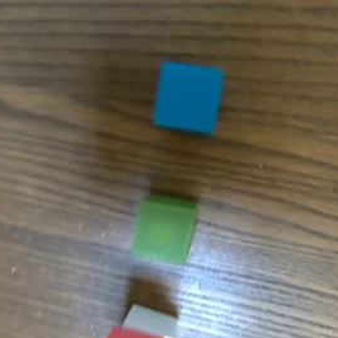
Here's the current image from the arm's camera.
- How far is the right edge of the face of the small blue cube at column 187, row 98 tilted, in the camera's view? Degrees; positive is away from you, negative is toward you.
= -4
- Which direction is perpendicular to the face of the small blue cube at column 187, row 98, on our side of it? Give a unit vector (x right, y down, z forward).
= [-0.10, -0.01, -0.99]
